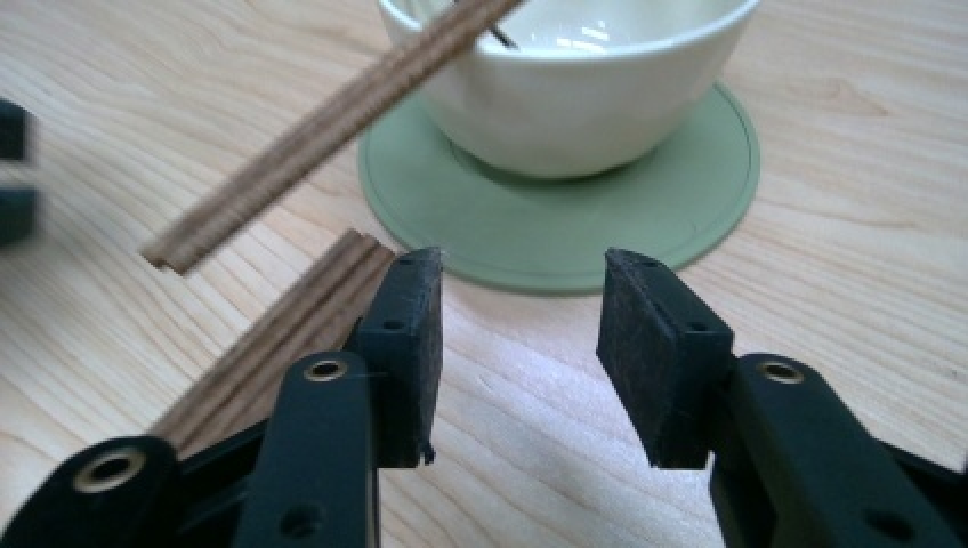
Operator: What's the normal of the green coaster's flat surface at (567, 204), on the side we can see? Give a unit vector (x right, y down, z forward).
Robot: x=-0.06, y=-0.58, z=-0.82
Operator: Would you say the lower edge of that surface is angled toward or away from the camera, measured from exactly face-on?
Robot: toward the camera
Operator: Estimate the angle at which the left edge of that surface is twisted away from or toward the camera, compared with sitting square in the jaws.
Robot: away from the camera by 4°
